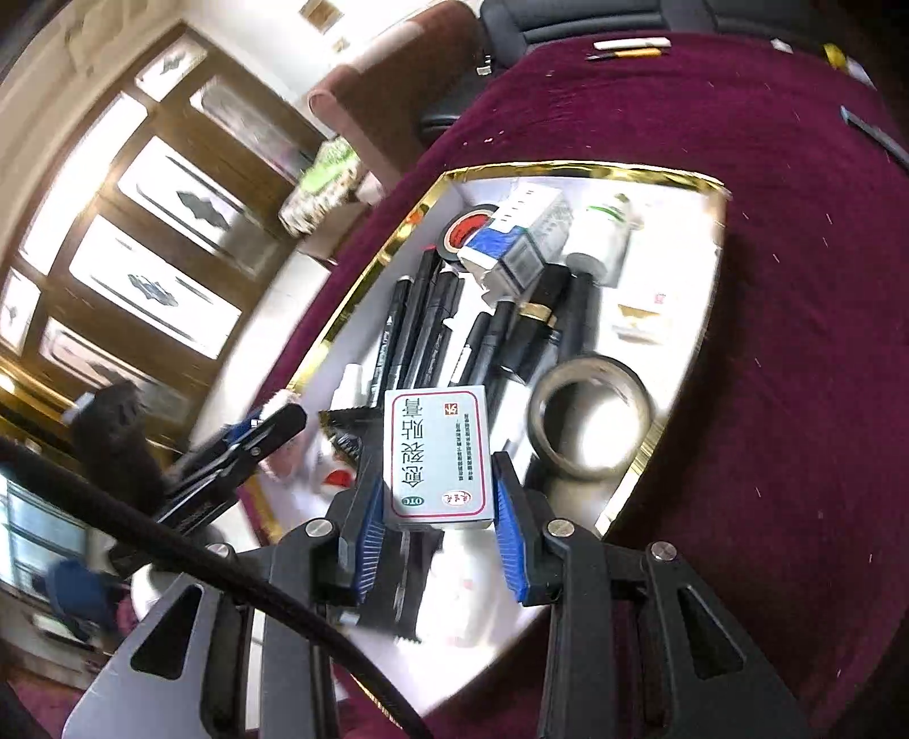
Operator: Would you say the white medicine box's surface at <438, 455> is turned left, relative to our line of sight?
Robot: yes
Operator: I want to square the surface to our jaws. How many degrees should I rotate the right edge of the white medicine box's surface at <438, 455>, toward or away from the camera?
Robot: turn it 12 degrees away from the camera
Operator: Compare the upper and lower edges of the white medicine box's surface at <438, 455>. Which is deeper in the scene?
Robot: upper
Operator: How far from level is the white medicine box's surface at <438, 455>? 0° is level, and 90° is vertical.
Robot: 21 degrees
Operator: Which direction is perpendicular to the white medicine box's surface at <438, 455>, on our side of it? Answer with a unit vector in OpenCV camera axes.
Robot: (-0.17, -0.54, -0.83)
